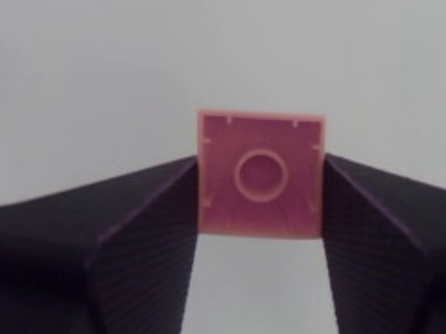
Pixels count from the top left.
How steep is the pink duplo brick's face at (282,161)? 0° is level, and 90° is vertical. 12 degrees
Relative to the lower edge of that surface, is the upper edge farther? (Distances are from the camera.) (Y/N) N
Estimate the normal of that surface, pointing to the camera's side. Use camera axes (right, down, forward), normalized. (-0.11, 0.22, -0.97)
